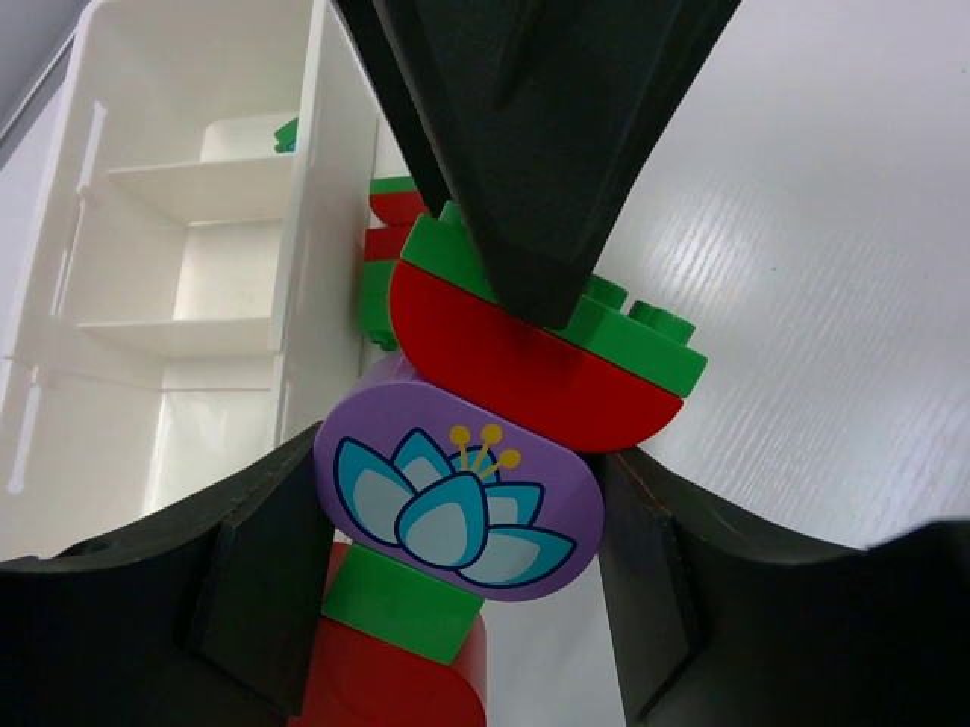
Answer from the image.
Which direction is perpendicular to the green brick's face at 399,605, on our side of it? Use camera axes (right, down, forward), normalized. x=-0.03, y=0.17, z=-0.98
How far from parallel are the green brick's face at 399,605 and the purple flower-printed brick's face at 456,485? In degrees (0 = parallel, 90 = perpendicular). 5°.
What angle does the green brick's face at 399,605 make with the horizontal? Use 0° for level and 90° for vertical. 26°.
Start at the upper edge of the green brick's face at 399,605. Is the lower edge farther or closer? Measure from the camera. Farther.
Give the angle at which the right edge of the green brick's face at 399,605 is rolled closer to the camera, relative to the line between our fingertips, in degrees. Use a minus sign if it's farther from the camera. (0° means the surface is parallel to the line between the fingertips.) 2
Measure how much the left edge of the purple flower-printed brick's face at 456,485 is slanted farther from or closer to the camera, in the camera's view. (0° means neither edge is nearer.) 4° farther from the camera.
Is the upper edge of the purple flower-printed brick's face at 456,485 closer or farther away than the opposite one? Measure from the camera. Closer.
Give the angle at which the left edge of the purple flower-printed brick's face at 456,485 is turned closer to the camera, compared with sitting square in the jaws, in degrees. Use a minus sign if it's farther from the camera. -1
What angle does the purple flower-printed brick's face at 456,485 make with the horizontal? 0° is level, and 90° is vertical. 31°.
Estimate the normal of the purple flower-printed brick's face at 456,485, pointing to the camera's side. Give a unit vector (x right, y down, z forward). x=-0.02, y=0.26, z=-0.96
